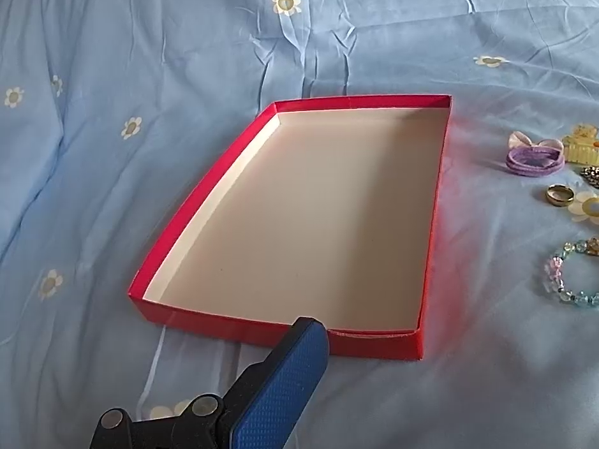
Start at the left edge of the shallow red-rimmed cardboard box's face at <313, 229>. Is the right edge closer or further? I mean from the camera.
Closer
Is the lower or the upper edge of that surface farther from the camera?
Upper
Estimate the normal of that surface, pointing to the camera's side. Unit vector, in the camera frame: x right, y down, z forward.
x=-0.28, y=-0.74, z=-0.61
